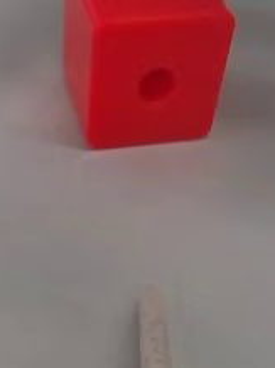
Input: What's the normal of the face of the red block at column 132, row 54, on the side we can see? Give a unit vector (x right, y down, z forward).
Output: x=0.22, y=0.58, z=-0.78
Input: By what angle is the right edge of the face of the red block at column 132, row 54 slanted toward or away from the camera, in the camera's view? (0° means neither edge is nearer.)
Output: Away from the camera by 14 deg
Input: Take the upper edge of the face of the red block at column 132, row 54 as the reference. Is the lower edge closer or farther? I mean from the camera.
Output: Farther
